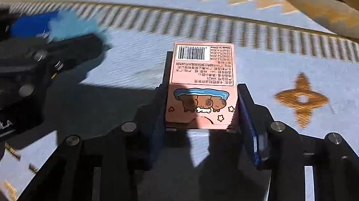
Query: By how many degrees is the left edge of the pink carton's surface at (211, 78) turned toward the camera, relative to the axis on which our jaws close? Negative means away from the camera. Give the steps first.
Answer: Normal (right, down, forward): [-0.11, -0.32, -0.94]
Line between the fingertips: [0.99, 0.02, -0.10]
Result: -1
